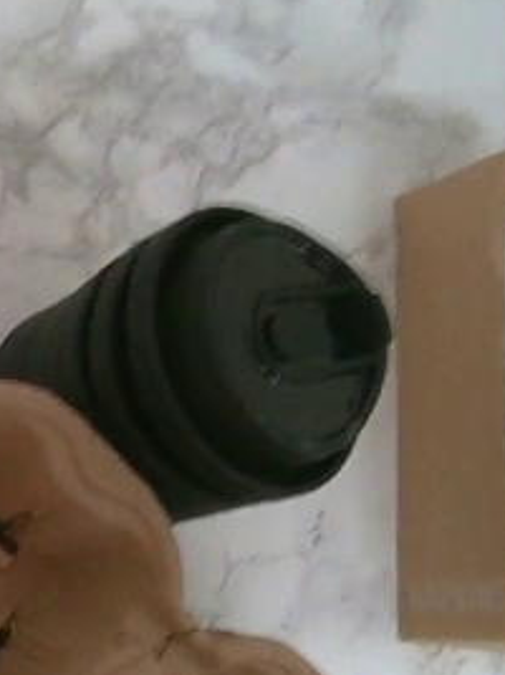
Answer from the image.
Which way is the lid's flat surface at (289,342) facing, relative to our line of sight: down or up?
up

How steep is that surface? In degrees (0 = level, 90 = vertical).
3°

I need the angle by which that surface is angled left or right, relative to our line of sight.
46° right

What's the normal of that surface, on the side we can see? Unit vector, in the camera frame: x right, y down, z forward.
[0.67, -0.27, -0.69]

